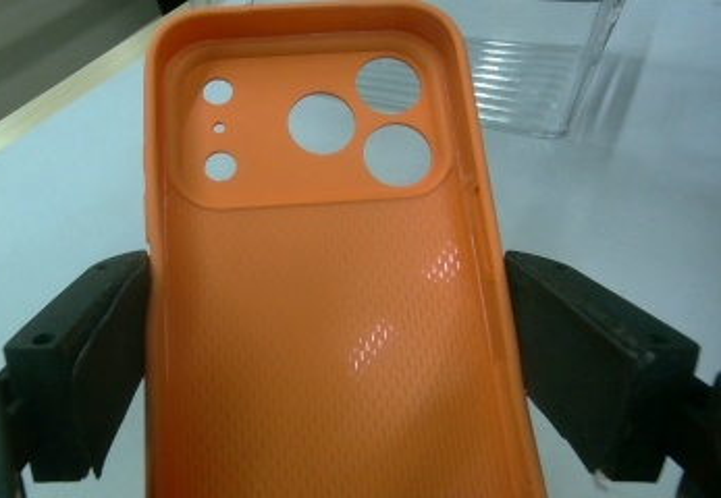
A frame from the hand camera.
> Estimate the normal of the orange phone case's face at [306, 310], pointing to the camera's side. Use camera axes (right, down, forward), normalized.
x=0.17, y=-0.24, z=-0.96
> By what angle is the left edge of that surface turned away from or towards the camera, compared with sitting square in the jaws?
0°
